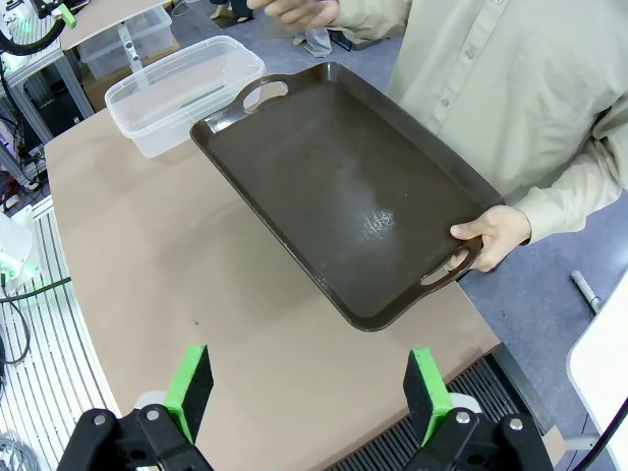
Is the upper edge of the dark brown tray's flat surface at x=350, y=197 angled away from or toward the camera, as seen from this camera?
away
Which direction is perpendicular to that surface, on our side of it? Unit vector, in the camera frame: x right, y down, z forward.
x=0.06, y=-0.47, z=-0.88
